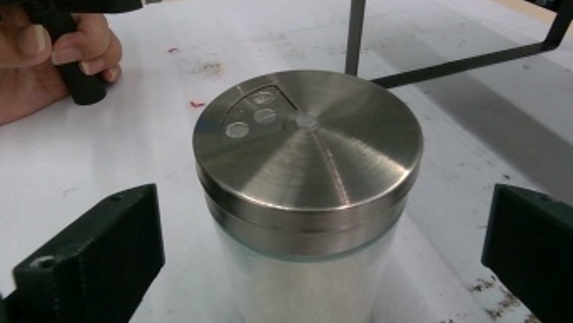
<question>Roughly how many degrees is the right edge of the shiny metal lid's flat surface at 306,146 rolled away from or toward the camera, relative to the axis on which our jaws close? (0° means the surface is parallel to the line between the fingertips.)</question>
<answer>toward by 2 deg</answer>
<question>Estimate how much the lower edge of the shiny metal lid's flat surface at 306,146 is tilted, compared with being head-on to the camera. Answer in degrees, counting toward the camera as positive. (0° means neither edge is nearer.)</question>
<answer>50</answer>
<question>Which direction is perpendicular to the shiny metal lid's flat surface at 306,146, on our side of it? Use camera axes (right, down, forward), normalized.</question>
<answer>x=-0.03, y=-0.74, z=-0.67</answer>
